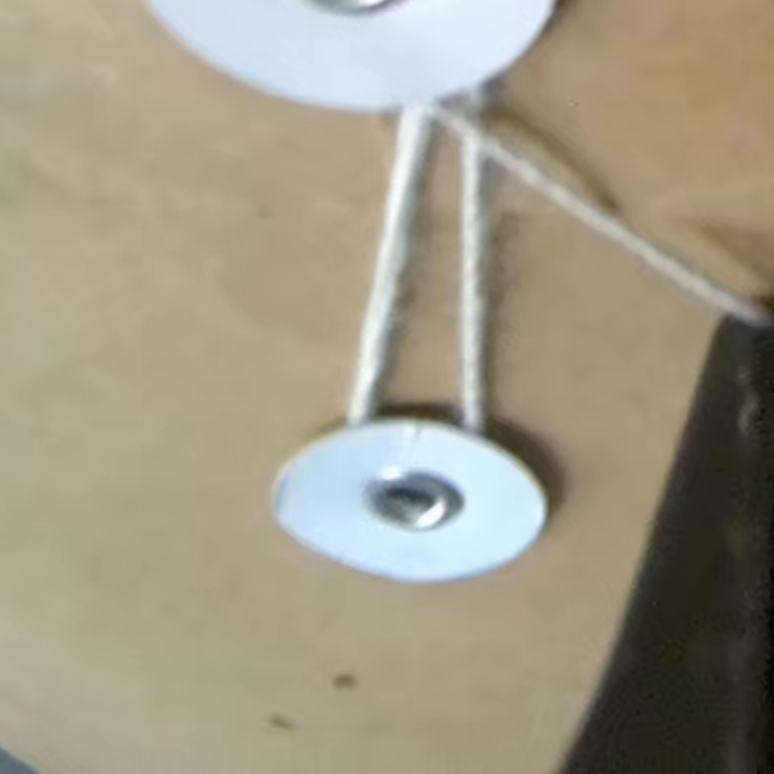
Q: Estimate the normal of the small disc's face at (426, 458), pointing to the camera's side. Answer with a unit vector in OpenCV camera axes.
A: x=-0.25, y=0.83, z=-0.49
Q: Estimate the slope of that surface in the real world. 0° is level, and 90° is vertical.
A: 66 degrees
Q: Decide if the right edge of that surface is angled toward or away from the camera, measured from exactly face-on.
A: toward
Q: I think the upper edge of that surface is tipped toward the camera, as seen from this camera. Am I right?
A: yes
